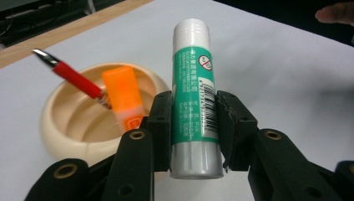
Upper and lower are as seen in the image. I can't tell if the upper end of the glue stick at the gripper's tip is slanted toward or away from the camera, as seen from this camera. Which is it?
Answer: Away.
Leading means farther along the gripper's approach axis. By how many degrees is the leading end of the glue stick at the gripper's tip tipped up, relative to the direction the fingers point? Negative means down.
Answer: 45
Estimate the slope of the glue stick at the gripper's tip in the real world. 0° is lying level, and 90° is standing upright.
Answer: 12°.
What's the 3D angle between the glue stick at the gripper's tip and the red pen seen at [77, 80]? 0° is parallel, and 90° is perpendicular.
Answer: 78°.
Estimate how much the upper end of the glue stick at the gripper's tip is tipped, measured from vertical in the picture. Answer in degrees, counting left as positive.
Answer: 3
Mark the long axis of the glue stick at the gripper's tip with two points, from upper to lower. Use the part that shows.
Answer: [190, 18] and [199, 178]
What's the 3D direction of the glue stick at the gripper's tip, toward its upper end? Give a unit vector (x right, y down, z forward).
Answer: x=0.00, y=-0.89, z=0.46
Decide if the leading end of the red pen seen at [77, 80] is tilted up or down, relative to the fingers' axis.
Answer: Down.
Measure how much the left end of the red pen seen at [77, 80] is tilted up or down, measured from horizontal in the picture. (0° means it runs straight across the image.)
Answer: 35° up.
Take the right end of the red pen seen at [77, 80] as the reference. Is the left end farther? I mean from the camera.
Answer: No.
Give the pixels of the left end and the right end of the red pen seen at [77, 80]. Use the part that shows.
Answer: [33, 49] and [113, 105]
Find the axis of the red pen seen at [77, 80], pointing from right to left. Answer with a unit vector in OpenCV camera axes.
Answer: x=-0.56, y=-0.55, z=-0.61
